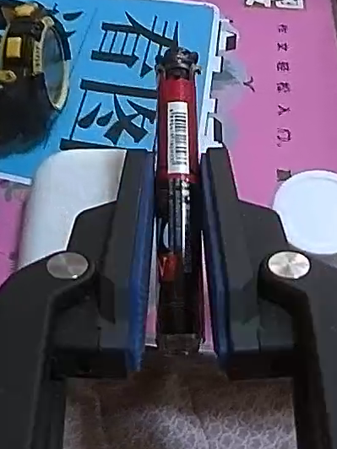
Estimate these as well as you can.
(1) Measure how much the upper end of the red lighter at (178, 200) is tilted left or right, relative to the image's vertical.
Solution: 0 degrees
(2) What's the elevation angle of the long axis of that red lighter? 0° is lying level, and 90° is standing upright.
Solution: 8 degrees
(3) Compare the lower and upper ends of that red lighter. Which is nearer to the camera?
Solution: The lower end
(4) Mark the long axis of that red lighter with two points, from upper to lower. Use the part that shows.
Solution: (179, 46) and (177, 353)
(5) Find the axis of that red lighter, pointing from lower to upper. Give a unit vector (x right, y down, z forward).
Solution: [0.01, -0.96, 0.29]
